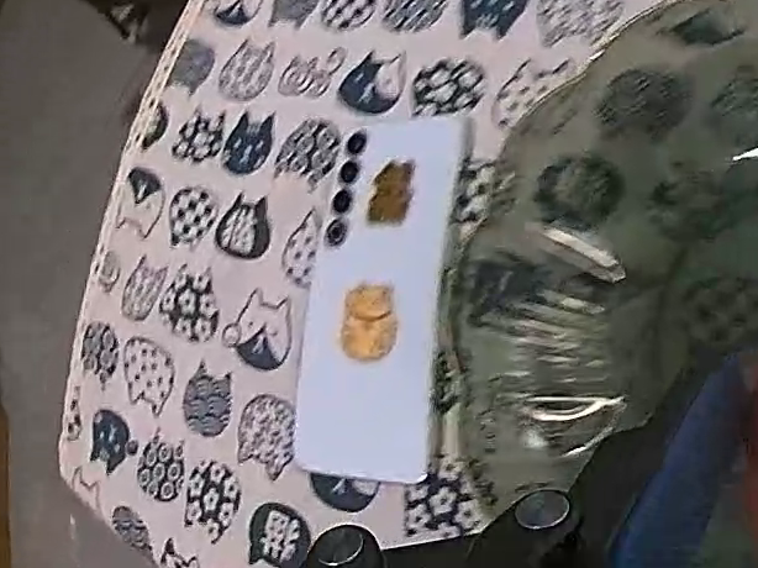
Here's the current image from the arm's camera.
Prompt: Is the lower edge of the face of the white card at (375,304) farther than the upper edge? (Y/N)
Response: N

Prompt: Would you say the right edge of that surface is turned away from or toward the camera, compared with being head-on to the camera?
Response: toward the camera

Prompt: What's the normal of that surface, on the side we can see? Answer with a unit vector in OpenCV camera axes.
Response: (-0.55, -0.33, -0.77)

